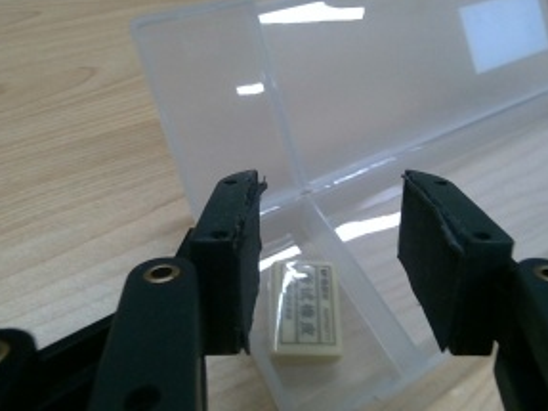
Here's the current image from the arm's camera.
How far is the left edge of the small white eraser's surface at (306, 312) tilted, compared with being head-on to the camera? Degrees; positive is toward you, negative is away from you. 5
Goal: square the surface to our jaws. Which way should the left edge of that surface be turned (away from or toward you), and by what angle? turn it away from me by 3°
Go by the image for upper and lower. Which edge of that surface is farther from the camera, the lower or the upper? upper
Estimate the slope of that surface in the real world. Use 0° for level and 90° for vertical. 3°
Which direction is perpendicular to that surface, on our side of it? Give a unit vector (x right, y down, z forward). [0.02, -0.57, -0.82]
